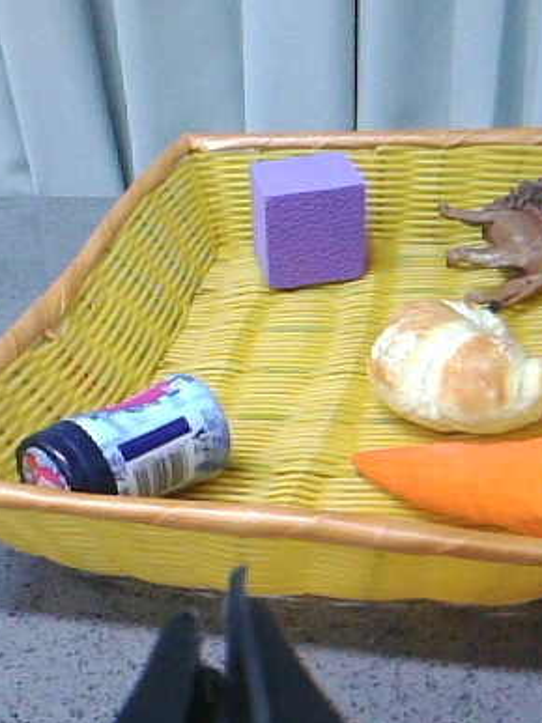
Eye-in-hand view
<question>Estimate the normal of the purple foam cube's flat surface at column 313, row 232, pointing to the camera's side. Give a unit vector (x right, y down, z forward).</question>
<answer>[0.19, 0.52, -0.83]</answer>
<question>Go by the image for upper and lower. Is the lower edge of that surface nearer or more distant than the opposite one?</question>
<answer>more distant</answer>
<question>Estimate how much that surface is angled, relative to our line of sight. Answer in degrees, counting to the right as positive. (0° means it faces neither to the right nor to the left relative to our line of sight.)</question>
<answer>15</answer>
